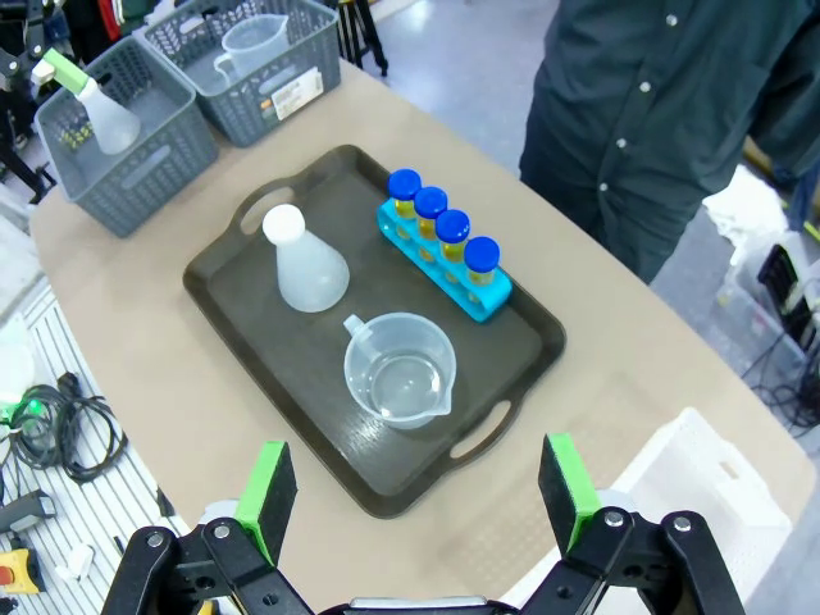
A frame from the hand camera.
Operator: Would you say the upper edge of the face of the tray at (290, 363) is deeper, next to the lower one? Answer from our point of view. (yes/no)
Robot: Yes.
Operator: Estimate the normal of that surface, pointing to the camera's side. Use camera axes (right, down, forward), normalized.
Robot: x=-0.04, y=-0.36, z=-0.93
